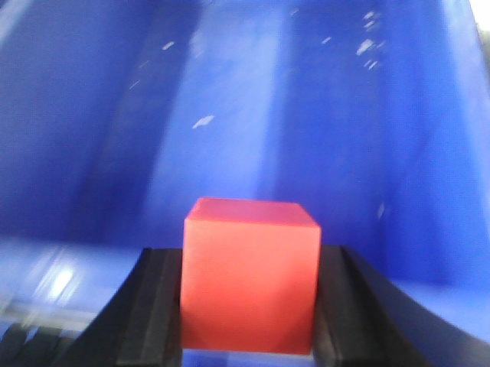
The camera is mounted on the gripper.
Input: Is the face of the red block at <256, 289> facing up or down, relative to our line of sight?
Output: down
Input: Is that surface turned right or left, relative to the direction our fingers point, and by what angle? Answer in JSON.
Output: {"direction": "none", "degrees": 0}
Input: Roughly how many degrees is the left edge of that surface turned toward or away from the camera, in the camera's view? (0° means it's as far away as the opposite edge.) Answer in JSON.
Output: {"direction": "toward", "degrees": 3}
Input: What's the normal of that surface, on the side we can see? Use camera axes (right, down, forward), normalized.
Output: (0.02, 0.25, -0.97)
